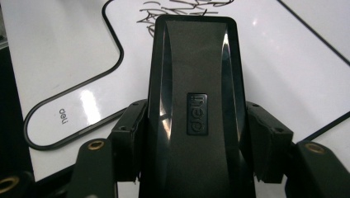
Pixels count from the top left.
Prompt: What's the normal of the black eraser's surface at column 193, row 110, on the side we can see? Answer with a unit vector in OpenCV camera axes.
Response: (-0.02, -0.32, -0.95)

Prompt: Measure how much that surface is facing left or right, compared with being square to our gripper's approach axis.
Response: Left by 2 deg

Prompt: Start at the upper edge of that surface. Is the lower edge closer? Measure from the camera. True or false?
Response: True

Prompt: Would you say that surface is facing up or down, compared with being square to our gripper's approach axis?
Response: Up

